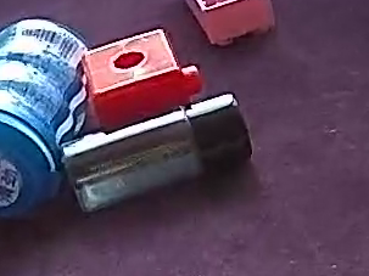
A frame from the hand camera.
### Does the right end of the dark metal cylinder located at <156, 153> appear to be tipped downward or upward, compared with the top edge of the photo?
upward

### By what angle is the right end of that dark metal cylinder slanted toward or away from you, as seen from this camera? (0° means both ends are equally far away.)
2 degrees away from me

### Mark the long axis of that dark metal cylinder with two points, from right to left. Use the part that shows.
<246, 124> and <66, 183>

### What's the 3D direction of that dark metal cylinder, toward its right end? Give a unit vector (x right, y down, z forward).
(0.95, -0.31, 0.06)

